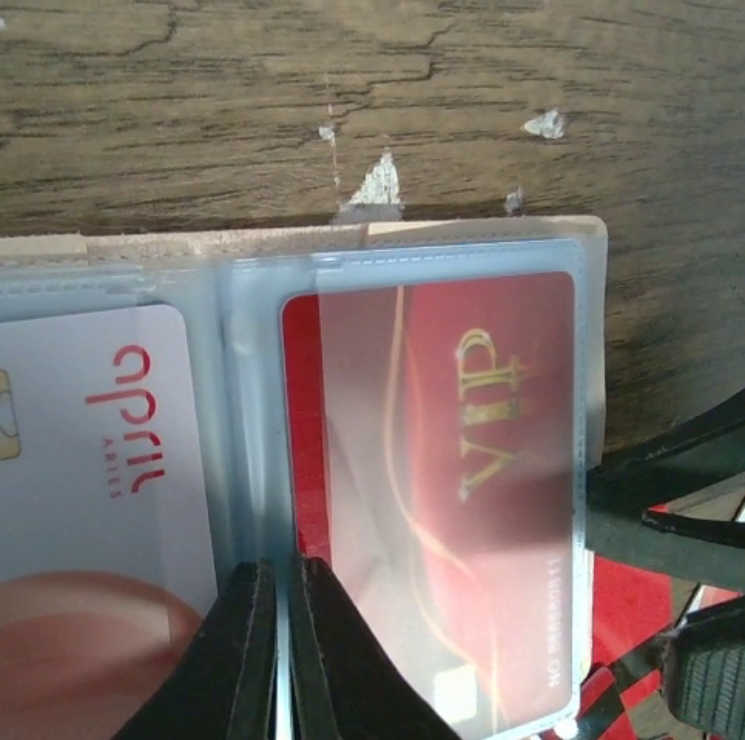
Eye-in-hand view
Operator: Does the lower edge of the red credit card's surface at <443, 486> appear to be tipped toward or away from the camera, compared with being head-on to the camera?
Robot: away
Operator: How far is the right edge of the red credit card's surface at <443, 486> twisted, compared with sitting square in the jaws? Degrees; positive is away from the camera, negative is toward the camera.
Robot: 20
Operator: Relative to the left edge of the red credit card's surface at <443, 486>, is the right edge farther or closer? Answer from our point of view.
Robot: farther
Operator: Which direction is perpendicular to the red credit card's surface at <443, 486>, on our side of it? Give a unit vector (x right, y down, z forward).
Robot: x=0.48, y=0.12, z=-0.87
